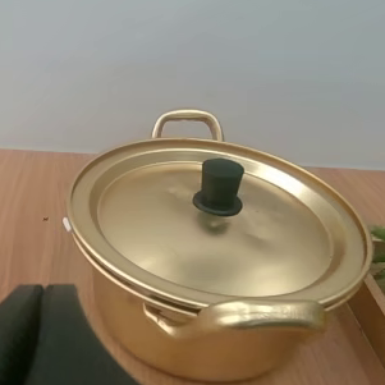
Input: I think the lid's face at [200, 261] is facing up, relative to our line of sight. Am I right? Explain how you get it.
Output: Normal (right, down, forward): [0.16, -0.85, -0.51]
Result: yes
